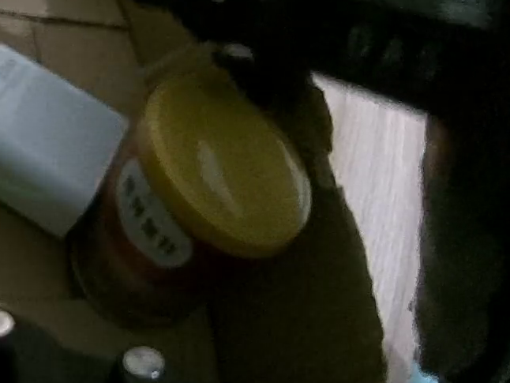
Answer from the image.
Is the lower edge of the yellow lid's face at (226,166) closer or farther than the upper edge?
closer
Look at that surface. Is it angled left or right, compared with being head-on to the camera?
right
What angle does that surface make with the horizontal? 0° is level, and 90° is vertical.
6°
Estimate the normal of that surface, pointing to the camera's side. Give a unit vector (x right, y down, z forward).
[0.58, -0.52, -0.63]
